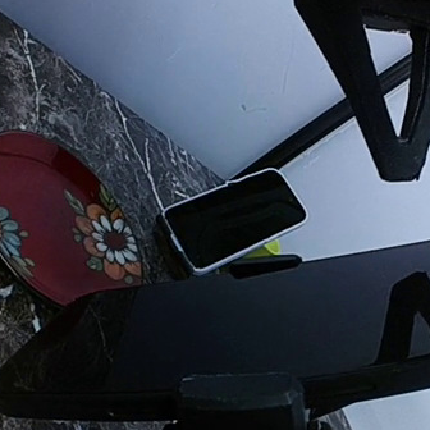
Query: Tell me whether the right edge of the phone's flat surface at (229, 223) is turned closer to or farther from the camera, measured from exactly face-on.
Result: farther
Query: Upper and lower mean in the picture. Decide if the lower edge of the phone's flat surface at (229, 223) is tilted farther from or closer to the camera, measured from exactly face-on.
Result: closer
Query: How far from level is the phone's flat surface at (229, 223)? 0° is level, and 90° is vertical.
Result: 46 degrees
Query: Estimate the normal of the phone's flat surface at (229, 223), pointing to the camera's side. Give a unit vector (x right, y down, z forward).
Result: x=0.24, y=-0.45, z=-0.86
